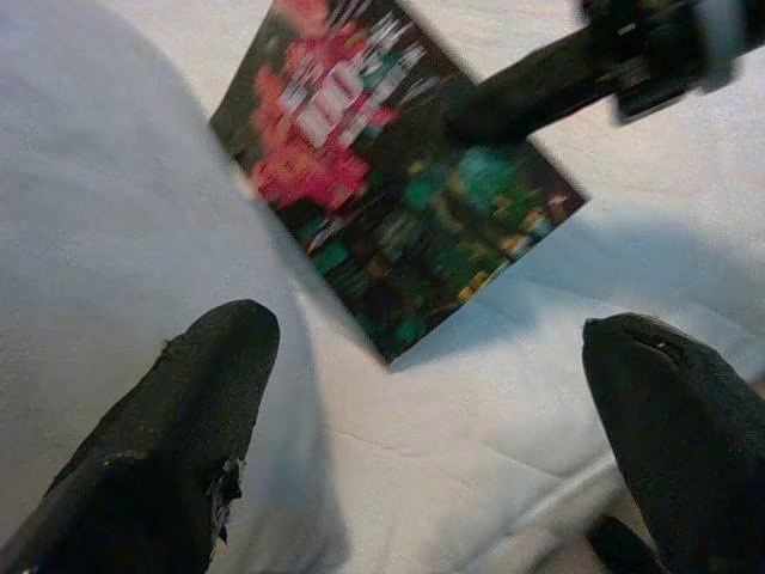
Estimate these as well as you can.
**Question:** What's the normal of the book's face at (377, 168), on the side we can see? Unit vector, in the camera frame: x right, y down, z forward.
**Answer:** x=-0.53, y=0.21, z=-0.82

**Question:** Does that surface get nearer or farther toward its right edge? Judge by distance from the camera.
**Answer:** nearer

